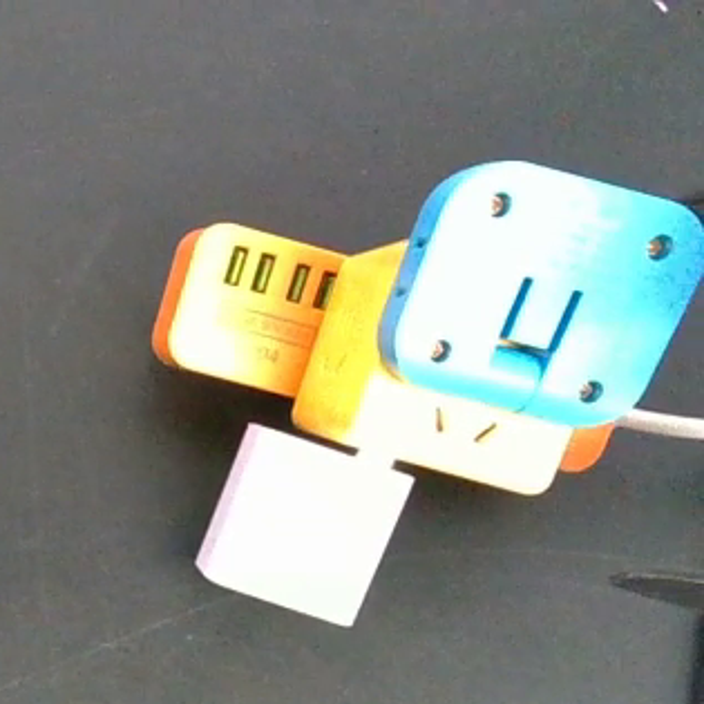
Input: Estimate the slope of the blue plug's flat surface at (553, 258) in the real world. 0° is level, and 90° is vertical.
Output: 41 deg
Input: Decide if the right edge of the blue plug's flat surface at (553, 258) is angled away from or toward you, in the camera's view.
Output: away
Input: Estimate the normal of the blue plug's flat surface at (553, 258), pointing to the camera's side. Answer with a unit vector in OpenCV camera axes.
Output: x=0.31, y=0.12, z=-0.94
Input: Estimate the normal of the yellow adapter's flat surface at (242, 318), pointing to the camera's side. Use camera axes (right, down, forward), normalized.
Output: x=0.30, y=0.00, z=-0.96
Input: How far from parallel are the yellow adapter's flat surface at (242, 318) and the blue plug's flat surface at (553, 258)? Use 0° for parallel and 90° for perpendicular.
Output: 7 deg
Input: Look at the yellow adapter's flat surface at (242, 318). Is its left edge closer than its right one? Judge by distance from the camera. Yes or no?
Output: yes
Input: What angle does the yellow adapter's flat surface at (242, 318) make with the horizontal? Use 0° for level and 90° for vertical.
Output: 35 deg
